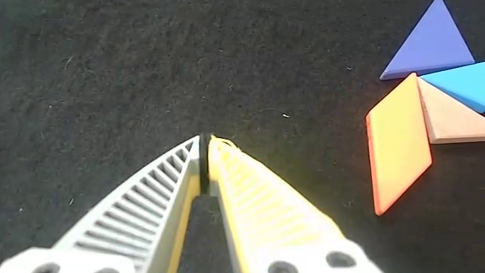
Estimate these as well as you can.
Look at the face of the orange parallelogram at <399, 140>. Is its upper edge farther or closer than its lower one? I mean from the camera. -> Farther.
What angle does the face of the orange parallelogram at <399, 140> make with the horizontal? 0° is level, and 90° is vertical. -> 0°.
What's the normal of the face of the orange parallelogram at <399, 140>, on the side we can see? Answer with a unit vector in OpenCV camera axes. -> (-0.03, -0.36, -0.93)
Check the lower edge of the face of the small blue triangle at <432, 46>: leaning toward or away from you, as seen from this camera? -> Toward.
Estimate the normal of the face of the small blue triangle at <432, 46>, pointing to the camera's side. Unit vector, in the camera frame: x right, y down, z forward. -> (-0.11, -0.36, -0.93)
